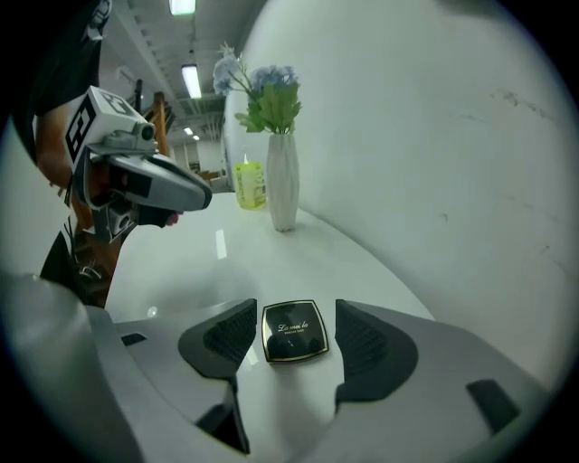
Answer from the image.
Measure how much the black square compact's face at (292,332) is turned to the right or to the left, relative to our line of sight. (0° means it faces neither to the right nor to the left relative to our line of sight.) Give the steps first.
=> Normal (right, down, forward): (-0.02, -0.84, -0.54)
Result: 1° left.
